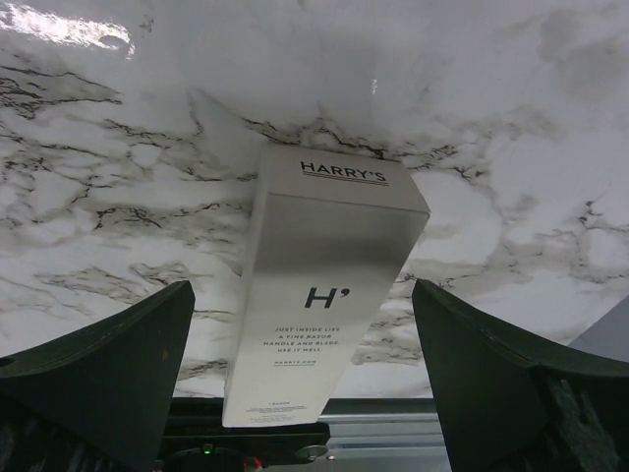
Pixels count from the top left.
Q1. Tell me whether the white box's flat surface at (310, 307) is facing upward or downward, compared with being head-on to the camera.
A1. down

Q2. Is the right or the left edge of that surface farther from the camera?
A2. right

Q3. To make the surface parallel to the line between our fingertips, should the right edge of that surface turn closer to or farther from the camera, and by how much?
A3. turn it closer to the camera by 8°

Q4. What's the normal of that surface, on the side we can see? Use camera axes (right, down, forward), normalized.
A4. x=0.14, y=0.67, z=-0.73

